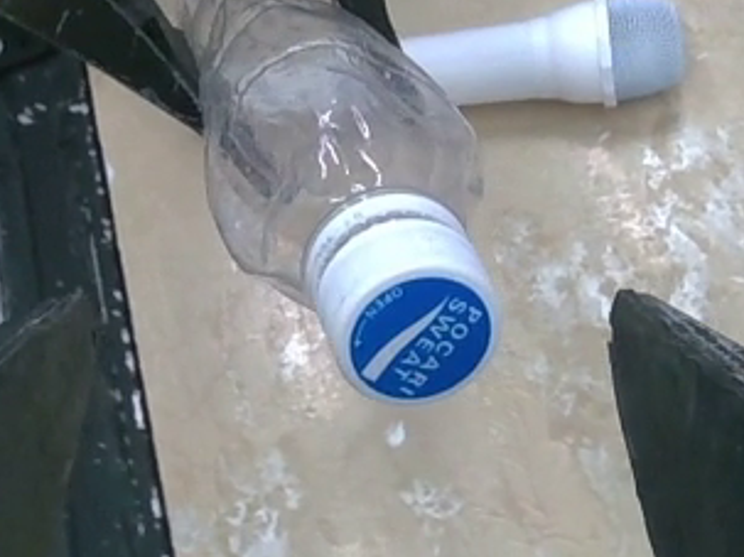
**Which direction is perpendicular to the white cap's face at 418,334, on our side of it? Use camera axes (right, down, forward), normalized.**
[0.17, 0.44, -0.88]

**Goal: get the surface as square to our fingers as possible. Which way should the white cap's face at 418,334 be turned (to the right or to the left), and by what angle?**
turn it 10° left

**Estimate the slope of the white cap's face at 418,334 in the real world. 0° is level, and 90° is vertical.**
49°

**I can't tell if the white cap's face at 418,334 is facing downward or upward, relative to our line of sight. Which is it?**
down

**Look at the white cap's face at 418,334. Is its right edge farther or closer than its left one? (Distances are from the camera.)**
farther

